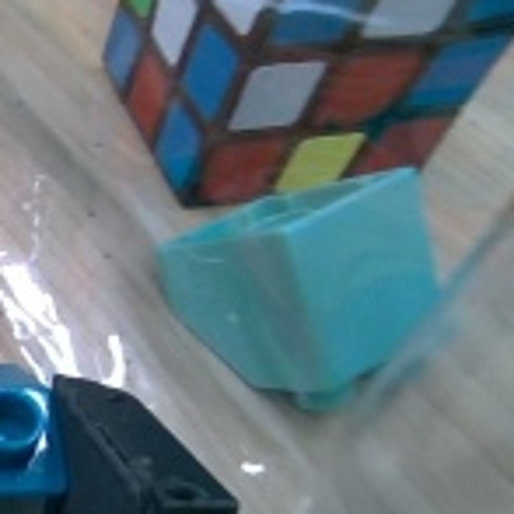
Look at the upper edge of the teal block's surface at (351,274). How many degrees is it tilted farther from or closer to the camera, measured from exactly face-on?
Closer to the camera by 6°.
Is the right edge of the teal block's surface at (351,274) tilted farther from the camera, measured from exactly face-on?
Yes.
